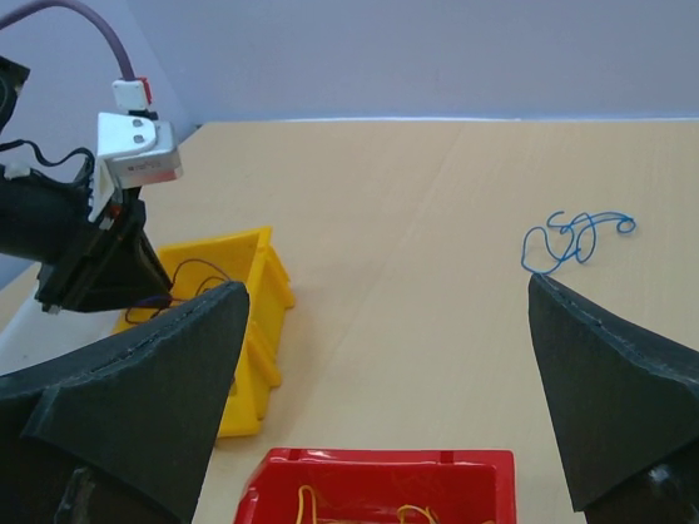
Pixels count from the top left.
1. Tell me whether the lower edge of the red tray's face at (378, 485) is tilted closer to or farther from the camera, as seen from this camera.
Farther from the camera
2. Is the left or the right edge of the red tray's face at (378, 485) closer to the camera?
The right edge
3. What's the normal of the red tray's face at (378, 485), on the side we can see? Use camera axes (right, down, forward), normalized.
[-0.25, 0.59, -0.77]
